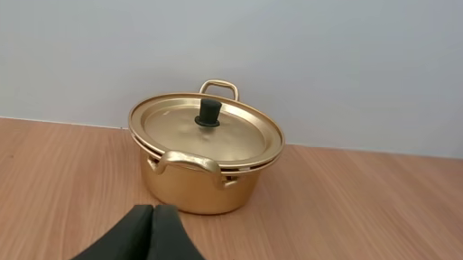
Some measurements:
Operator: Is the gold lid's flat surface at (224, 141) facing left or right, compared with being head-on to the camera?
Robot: right
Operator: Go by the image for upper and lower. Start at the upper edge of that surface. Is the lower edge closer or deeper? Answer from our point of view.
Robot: closer
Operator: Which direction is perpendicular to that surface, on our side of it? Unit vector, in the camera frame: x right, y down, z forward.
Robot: (0.20, -0.89, -0.41)
